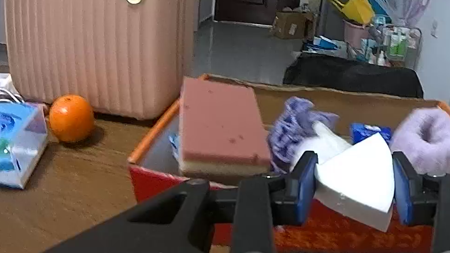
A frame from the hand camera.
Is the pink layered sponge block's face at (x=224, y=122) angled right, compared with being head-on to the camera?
yes
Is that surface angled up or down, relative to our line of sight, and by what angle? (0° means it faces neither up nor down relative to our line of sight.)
up by 51°
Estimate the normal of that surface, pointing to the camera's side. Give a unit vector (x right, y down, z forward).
[0.17, -0.76, -0.63]
